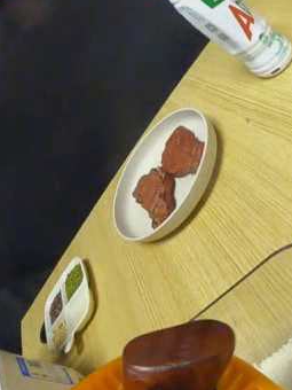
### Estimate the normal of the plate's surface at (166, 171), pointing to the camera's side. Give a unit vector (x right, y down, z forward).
x=-0.80, y=-0.34, z=-0.50

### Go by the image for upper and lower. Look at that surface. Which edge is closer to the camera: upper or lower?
The lower edge.

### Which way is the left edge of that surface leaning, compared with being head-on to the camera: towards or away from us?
Away from us.

